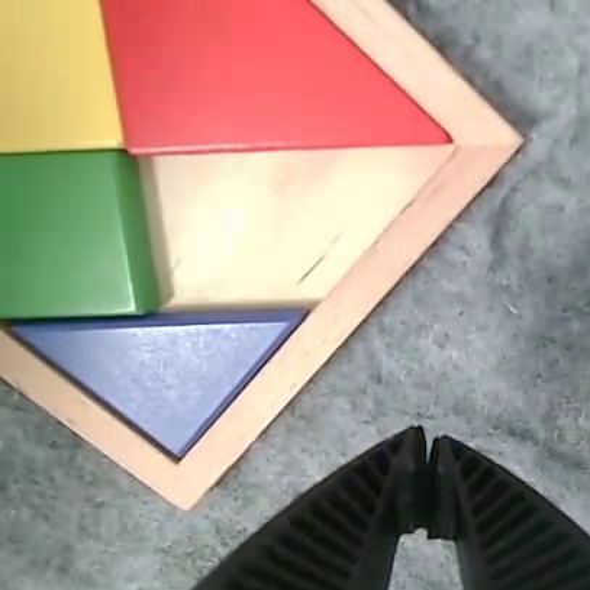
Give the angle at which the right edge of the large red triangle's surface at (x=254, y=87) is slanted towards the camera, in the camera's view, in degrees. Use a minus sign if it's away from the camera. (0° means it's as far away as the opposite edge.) 18
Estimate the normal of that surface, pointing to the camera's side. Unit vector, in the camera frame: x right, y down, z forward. x=-0.26, y=0.19, z=-0.95
